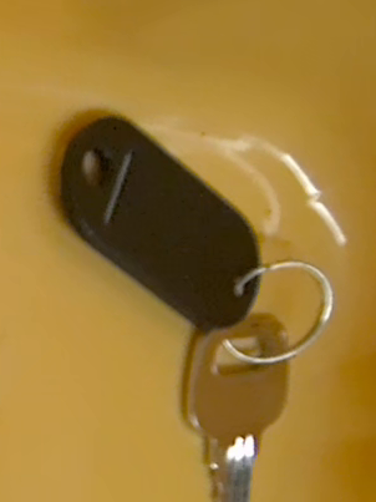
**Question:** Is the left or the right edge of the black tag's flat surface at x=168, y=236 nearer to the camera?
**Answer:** the left edge

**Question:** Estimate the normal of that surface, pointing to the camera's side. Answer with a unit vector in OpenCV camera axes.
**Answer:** [0.72, 0.04, -0.69]

